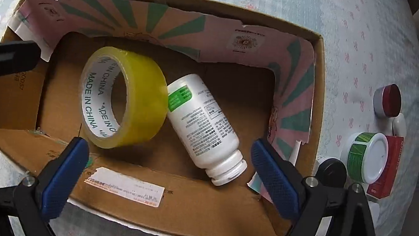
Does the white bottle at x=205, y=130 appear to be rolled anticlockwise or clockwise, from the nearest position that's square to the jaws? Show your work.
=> Ends: upper x=177, y=79; lower x=231, y=180
Axis, lower to upper (right, down, forward): [-0.48, -0.88, -0.07]
Fingers: [-0.20, -0.41, 0.89]
Result: Anticlockwise.
